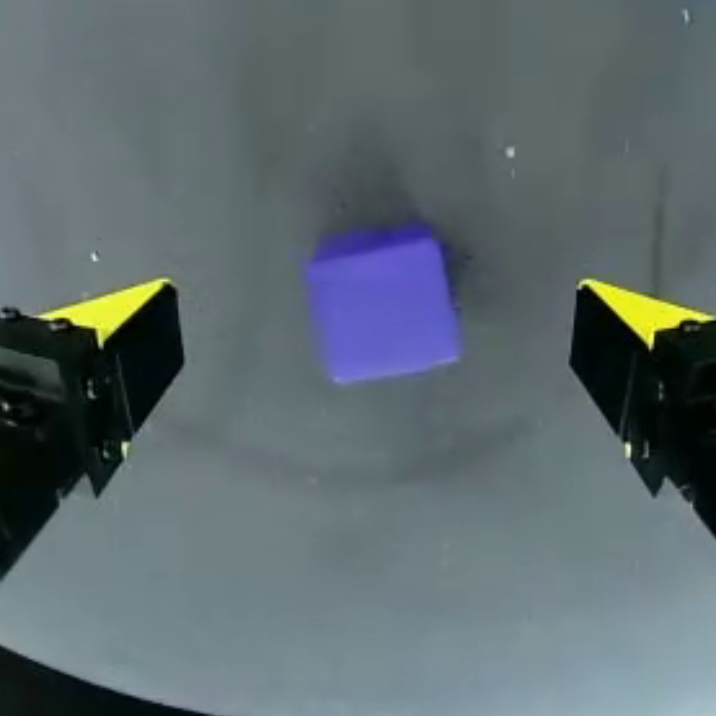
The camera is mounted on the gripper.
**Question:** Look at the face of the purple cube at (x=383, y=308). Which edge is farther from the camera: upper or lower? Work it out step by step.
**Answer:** Normal (right, down, forward): (-0.05, 0.38, -0.92)
Result: lower

